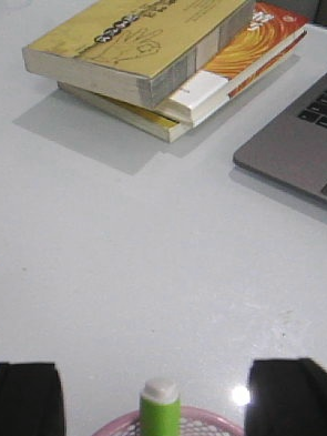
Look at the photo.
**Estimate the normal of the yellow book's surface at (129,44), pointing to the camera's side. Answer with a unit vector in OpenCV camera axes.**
[-0.07, -0.75, -0.66]

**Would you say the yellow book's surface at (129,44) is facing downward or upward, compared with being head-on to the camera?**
Upward

